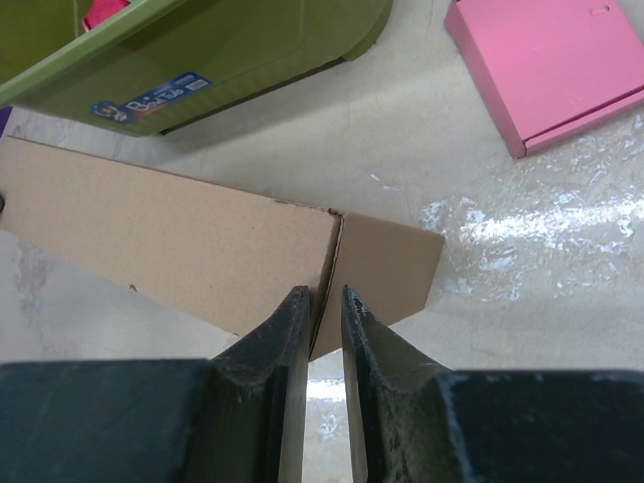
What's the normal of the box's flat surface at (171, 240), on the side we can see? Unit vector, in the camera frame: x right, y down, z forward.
x=-0.46, y=-0.10, z=-0.88

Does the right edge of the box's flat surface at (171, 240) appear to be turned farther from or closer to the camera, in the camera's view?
Closer to the camera

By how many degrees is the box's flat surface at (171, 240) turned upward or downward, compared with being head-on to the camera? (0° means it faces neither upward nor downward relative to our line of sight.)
9° upward

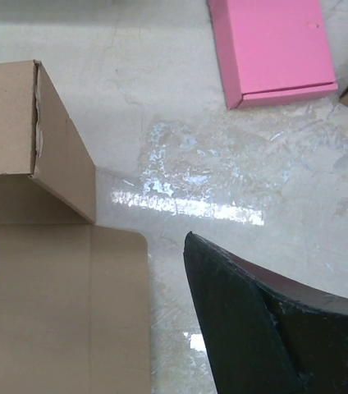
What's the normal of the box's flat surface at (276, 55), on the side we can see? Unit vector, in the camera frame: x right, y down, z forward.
x=0.09, y=-0.14, z=-0.99

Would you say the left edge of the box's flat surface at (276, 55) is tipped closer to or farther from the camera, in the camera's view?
Closer to the camera

